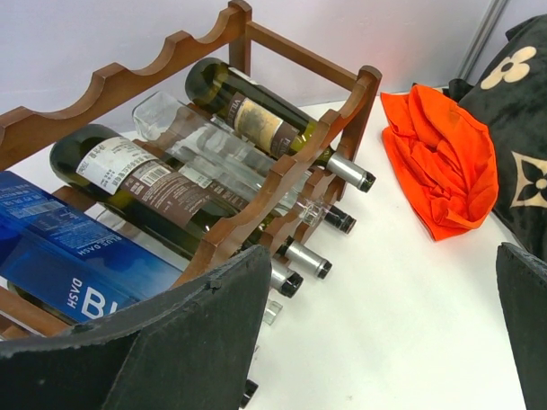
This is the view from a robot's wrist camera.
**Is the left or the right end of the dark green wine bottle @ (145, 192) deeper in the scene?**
The left end.

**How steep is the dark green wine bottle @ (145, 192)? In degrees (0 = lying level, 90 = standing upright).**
8°.

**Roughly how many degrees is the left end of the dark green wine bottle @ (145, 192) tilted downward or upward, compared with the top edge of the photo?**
Upward by 34°.

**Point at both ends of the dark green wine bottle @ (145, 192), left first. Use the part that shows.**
(61, 137) and (215, 239)

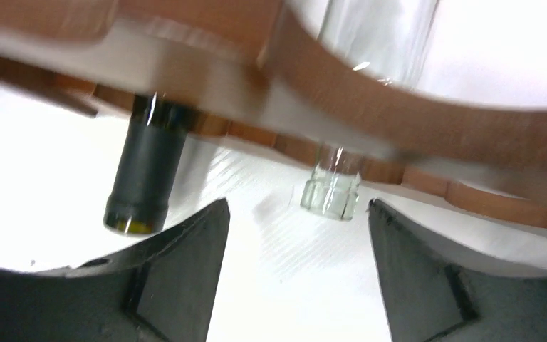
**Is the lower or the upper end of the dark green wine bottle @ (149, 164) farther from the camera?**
The lower end.

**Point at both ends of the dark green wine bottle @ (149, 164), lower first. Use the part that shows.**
(130, 234) and (167, 97)

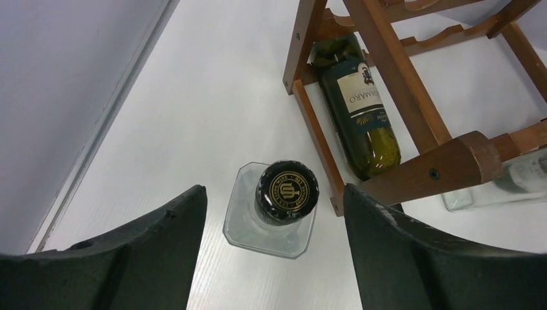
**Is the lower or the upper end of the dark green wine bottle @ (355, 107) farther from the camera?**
The upper end.

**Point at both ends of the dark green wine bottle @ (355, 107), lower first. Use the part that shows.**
(379, 175) and (330, 36)

